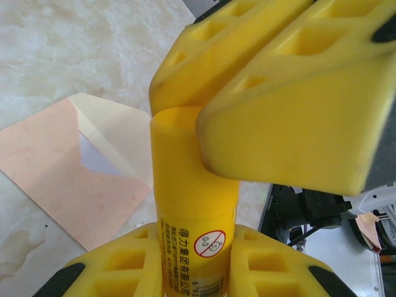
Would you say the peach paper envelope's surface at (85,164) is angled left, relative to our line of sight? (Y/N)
N
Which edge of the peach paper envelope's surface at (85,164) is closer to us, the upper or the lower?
lower
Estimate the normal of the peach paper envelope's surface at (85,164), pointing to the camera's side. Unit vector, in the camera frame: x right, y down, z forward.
x=0.66, y=-0.37, z=-0.66
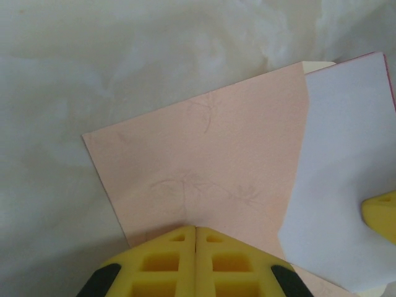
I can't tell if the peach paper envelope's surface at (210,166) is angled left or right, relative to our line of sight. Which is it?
right
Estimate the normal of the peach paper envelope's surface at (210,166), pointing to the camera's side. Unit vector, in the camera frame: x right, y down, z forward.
x=0.47, y=-0.01, z=-0.88
